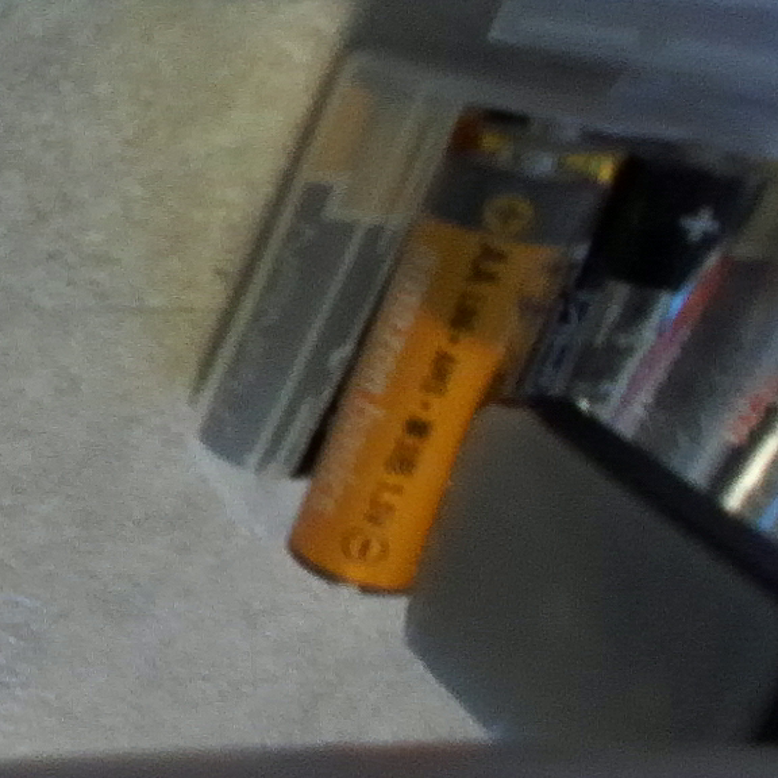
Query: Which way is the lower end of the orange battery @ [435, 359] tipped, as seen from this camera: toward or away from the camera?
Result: Away
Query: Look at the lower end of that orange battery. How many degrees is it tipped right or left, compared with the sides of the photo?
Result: 25 degrees left
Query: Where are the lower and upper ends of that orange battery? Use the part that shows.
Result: [332, 578] and [546, 122]
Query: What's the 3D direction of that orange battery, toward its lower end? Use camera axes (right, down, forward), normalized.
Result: (-0.34, 0.89, 0.28)
